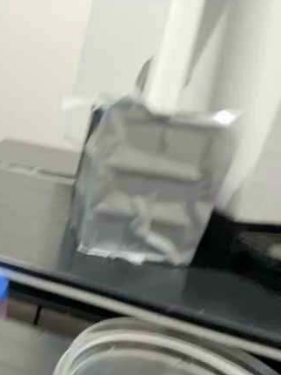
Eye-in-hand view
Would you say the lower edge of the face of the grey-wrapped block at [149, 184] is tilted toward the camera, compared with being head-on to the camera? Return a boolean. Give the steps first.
Normal (right, down, forward): [0.24, 0.27, -0.93]
Result: false
